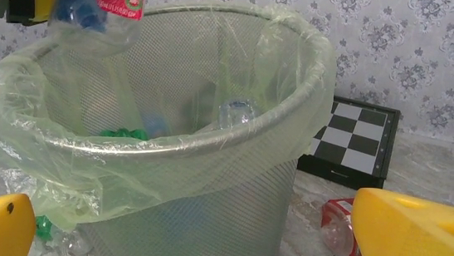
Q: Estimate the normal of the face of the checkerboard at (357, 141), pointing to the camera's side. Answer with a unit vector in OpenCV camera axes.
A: (-0.03, -0.78, -0.63)
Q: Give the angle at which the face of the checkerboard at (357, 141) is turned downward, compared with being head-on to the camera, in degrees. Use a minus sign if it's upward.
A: -51
